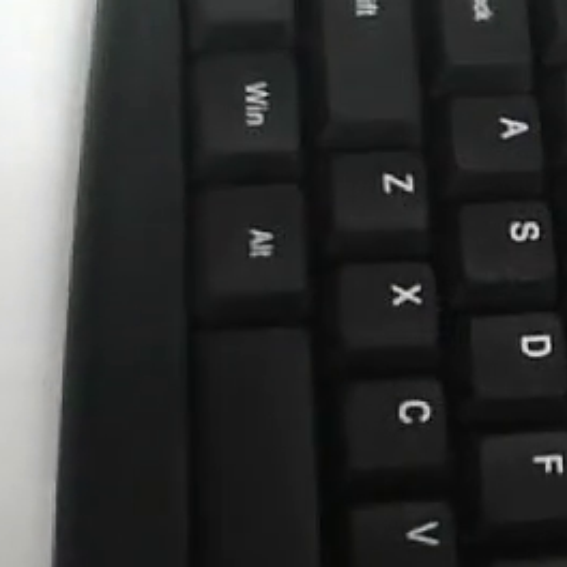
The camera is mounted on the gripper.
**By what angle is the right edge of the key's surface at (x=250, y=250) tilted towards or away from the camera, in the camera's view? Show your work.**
Normal (right, down, forward): x=-0.20, y=-0.41, z=-0.89
Result: Towards the camera by 15 degrees

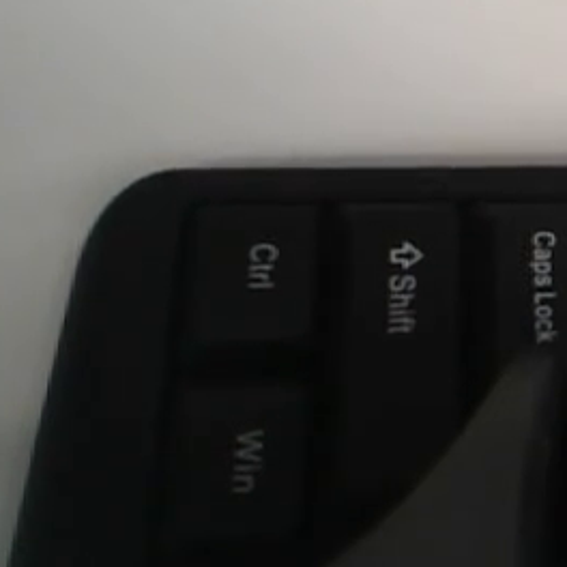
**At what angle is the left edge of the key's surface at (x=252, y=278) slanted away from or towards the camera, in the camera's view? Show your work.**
Normal (right, down, forward): x=-0.25, y=-0.35, z=-0.90
Result: Away from the camera by 17 degrees

